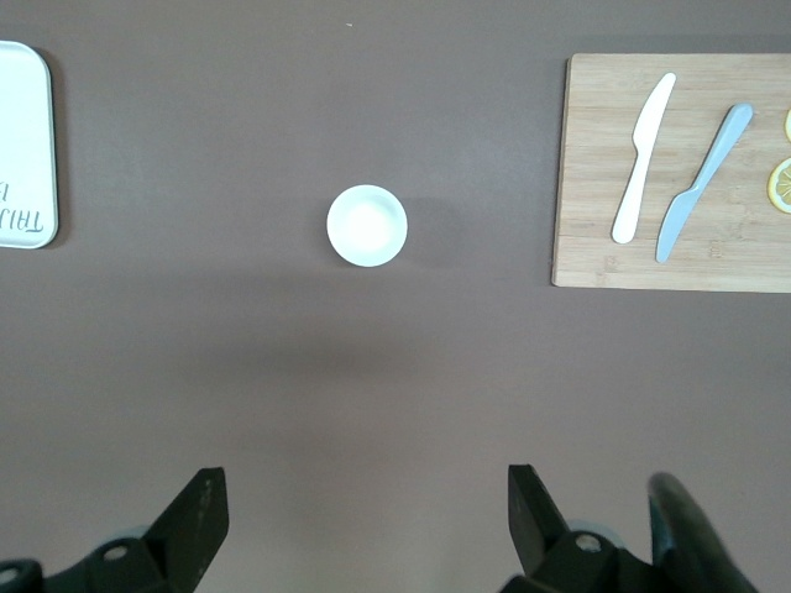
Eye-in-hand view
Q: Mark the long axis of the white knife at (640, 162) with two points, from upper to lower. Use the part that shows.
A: (661, 72) and (622, 243)
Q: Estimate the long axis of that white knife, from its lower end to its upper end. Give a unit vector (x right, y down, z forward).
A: [0.15, -0.97, -0.18]
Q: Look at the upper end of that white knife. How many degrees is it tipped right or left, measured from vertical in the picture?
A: 13° right
